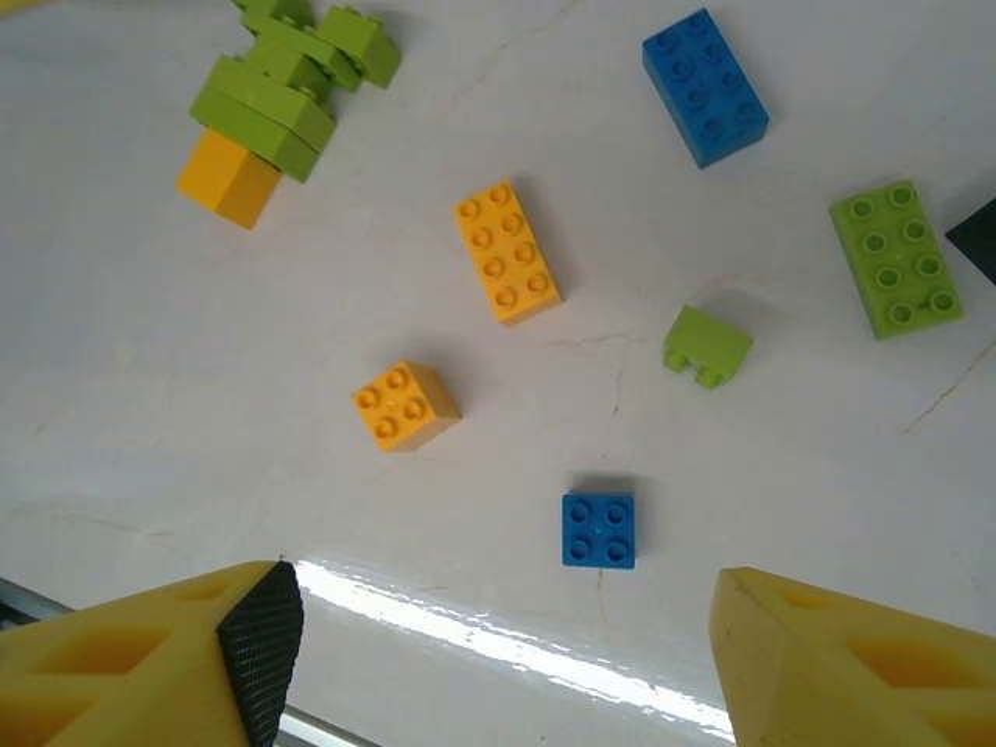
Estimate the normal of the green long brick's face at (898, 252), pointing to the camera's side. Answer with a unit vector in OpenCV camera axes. [-0.30, -0.07, -0.95]
